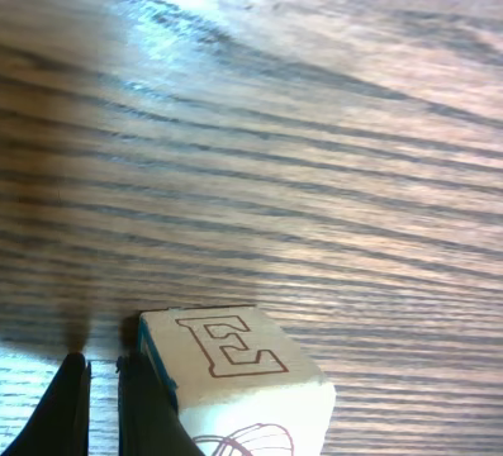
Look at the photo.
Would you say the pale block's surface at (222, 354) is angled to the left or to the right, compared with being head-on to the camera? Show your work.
Normal (right, down, forward): (0.12, -0.95, -0.30)
Result: to the right
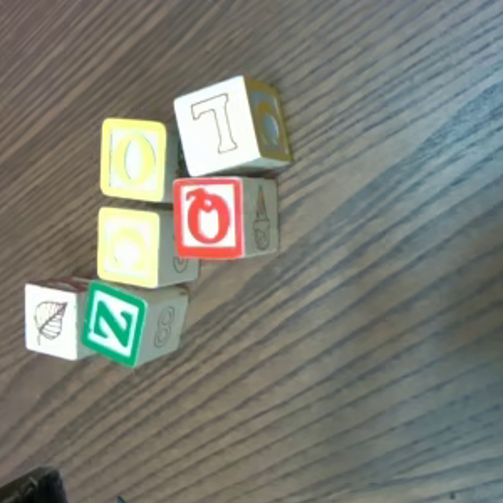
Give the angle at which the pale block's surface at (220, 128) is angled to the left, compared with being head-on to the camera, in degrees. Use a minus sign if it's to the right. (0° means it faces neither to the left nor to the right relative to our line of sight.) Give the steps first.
Normal (right, down, forward): (-0.46, 0.07, -0.89)
Result: 31
